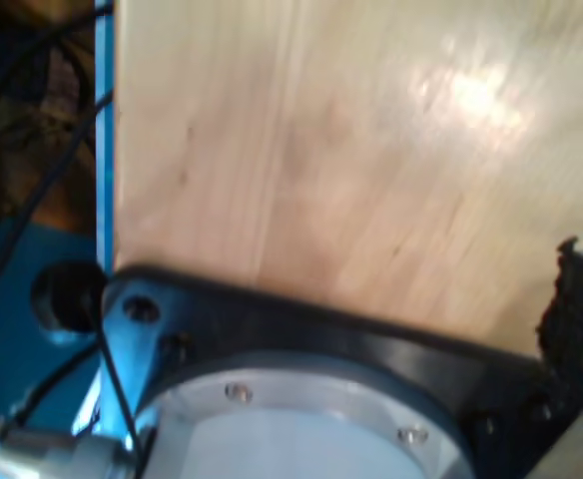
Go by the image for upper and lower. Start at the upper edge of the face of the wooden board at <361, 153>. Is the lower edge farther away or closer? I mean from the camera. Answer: Farther away
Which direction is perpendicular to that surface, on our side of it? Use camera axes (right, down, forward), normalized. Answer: (-0.11, 0.61, -0.79)
